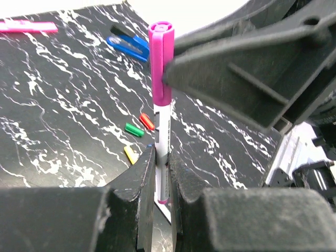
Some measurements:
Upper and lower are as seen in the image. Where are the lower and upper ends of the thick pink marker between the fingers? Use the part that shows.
(163, 203) and (159, 21)
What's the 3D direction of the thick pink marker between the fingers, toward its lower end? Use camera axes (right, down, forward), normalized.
(0.00, 0.82, 0.58)
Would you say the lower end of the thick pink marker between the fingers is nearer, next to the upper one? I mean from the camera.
no
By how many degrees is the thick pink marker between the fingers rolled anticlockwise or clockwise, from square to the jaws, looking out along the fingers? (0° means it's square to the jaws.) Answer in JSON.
{"direction": "anticlockwise", "degrees": 1}
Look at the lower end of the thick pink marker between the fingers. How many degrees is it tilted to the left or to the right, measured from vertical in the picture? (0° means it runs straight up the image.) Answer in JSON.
{"direction": "right", "degrees": 1}
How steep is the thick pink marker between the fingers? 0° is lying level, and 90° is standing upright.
62°
